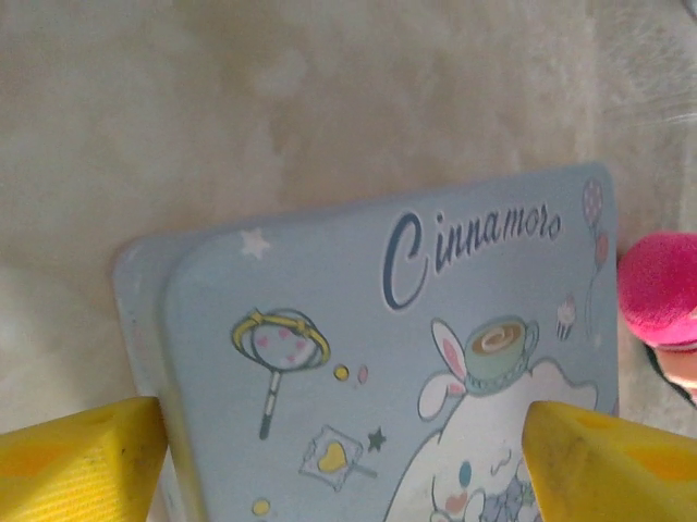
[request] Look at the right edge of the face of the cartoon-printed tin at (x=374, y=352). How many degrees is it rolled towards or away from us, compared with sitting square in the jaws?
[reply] 34 deg away from us
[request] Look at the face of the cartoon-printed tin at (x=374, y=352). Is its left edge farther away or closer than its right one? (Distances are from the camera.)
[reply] Closer
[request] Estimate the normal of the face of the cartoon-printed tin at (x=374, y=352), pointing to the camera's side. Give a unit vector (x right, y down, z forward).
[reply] [0.57, 0.04, -0.82]
